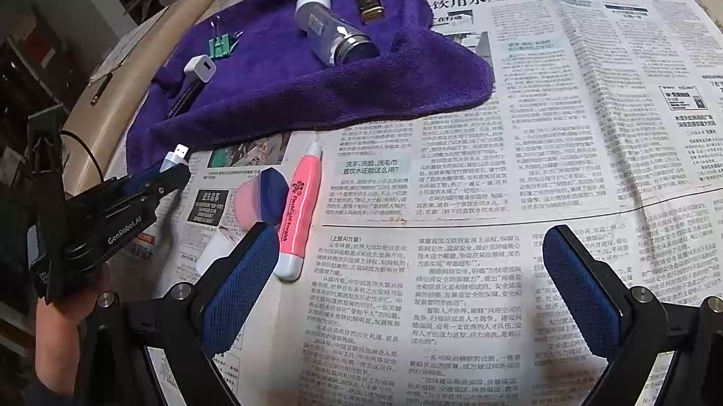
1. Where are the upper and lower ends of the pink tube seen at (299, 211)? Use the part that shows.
(316, 141) and (286, 280)
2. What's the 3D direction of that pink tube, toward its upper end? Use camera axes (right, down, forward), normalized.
[0.15, -0.93, 0.34]
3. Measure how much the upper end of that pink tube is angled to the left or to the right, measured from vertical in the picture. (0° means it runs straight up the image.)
13° to the right
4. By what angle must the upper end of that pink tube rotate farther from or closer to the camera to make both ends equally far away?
turn it 17° closer to the camera
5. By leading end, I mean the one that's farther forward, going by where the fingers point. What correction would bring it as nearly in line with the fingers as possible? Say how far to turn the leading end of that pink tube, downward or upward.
turn it 42° downward
